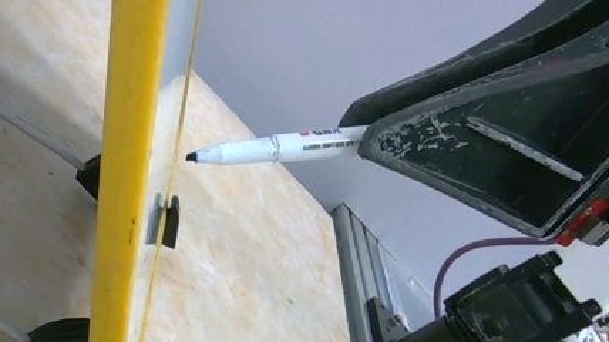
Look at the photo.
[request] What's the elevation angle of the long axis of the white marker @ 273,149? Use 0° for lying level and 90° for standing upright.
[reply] 43°
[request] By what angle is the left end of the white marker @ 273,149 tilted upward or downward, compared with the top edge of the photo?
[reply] Down by 6°
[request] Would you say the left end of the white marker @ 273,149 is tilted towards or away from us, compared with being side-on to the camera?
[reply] Towards
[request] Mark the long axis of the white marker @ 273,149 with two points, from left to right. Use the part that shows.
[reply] 187,158 and 366,140
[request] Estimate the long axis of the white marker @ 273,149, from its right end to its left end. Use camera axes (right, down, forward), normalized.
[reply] [-0.94, 0.06, -0.34]
